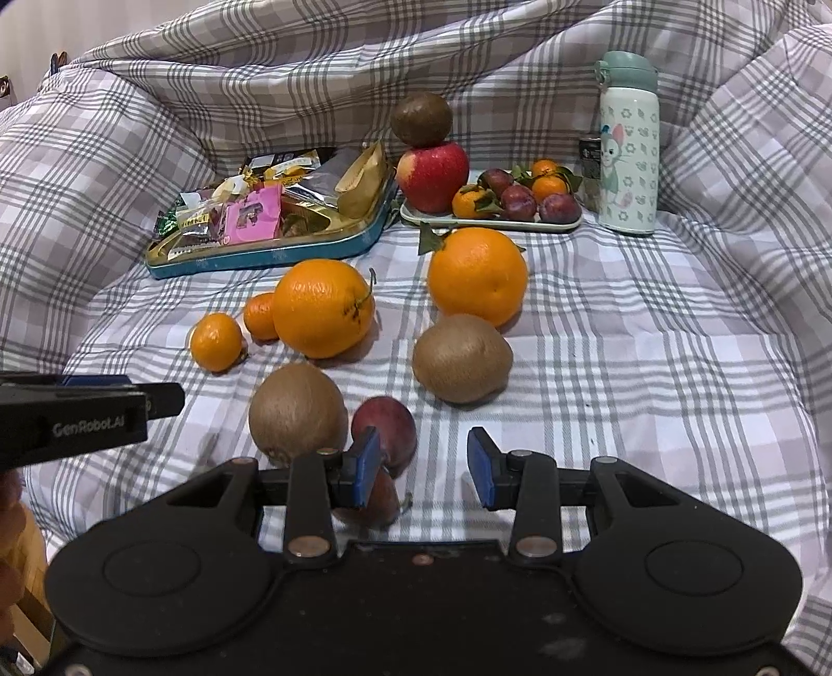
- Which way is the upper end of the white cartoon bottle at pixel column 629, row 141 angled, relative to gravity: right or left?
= left
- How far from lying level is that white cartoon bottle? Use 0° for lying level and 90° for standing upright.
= 70°
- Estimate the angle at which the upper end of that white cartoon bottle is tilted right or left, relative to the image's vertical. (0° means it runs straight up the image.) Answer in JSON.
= {"direction": "left", "degrees": 1}
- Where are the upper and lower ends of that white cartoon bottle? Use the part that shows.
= column 623, row 50 and column 626, row 234
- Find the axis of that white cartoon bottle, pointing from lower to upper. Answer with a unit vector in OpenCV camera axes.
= (-0.07, -0.90, -0.44)
